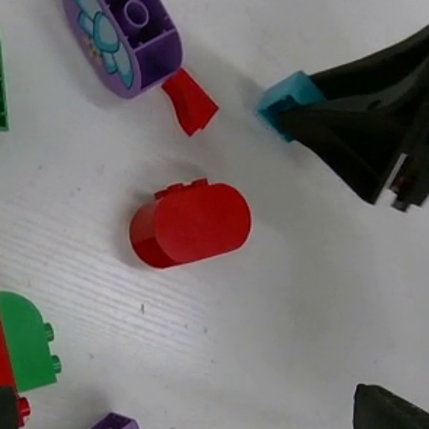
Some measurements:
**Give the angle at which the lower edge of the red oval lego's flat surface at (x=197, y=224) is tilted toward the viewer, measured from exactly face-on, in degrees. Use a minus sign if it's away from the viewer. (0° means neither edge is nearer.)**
11

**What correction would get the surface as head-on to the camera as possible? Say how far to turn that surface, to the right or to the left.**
turn it 30° to the left

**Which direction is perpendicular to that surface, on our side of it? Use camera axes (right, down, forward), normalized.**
[0.52, -0.17, -0.84]

